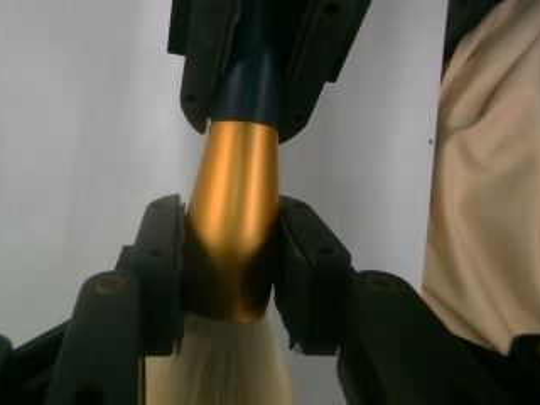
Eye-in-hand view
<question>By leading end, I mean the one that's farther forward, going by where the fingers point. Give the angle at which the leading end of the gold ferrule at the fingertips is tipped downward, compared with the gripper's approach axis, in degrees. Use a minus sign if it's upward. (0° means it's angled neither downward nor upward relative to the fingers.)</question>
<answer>-68</answer>
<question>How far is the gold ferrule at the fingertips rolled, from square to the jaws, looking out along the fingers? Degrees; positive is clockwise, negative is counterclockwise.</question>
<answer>7</answer>
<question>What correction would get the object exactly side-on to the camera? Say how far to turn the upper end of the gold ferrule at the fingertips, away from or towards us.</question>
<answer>turn it 1 degree towards us</answer>
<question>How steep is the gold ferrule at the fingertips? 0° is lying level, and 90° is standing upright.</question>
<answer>3 degrees</answer>
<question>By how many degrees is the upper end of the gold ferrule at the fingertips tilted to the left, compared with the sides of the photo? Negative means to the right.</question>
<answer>-6</answer>
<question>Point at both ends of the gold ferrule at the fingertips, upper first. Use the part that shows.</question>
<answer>243,122 and 222,319</answer>
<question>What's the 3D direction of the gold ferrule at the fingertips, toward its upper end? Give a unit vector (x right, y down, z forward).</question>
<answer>x=0.10, y=-0.99, z=0.08</answer>
